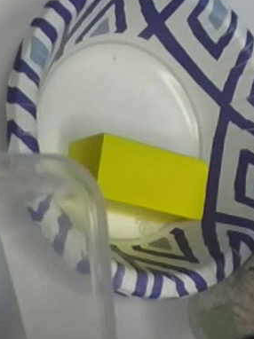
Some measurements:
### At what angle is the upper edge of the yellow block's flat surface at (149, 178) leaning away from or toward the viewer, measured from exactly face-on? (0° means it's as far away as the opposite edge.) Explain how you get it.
Normal (right, down, forward): (0.55, -0.03, -0.84)
Result: Away by 1 degree.

